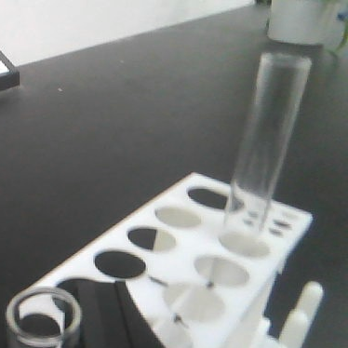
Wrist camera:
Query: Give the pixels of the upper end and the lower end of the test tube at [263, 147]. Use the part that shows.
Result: [288, 54] and [240, 232]
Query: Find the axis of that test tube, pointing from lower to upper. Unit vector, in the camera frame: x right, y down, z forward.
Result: [0.13, -0.88, -0.46]
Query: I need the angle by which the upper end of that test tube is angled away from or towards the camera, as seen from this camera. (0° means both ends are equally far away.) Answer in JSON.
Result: {"direction": "towards", "degrees": 23}
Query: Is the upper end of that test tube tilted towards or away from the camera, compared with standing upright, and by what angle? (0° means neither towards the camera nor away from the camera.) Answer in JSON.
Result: {"direction": "towards", "degrees": 3}
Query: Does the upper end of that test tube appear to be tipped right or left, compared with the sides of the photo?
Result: Right
